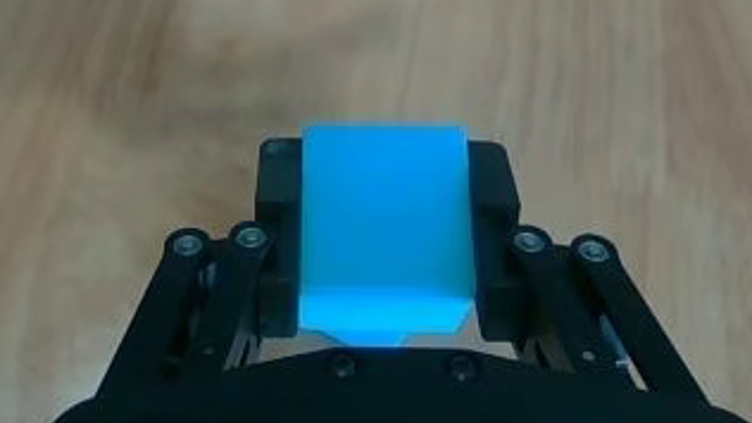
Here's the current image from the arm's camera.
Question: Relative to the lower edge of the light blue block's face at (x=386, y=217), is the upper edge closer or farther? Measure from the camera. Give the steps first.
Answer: Normal (right, down, forward): (0.09, -0.44, -0.89)
Result: farther

